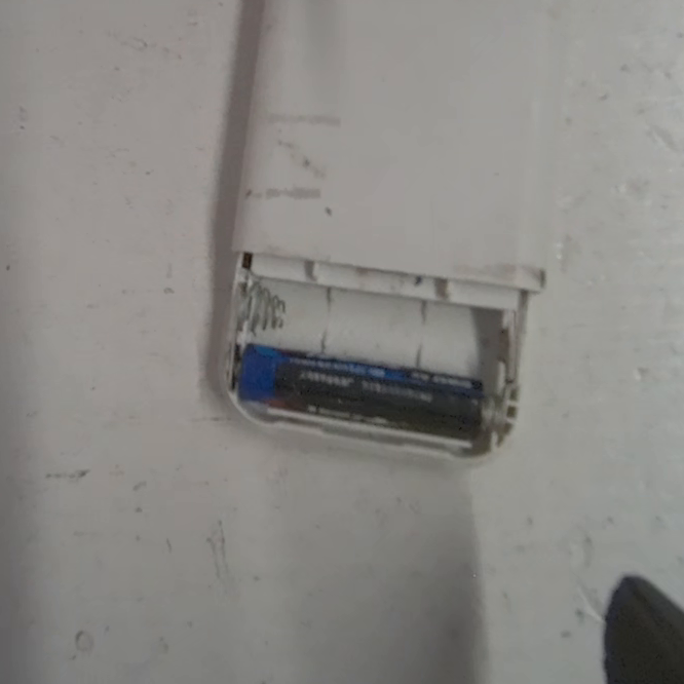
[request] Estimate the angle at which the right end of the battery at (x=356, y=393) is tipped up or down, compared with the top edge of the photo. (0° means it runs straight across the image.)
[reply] down by 10 deg
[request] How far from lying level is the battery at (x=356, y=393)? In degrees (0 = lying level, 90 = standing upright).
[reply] 3 deg
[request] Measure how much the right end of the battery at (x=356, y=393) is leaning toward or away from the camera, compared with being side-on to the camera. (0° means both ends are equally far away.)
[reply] away from the camera by 3 deg
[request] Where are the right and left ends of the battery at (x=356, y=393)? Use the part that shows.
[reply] (x=483, y=414) and (x=238, y=373)
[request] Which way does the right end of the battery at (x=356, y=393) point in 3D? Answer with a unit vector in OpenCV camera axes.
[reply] [0.99, 0.13, 0.03]
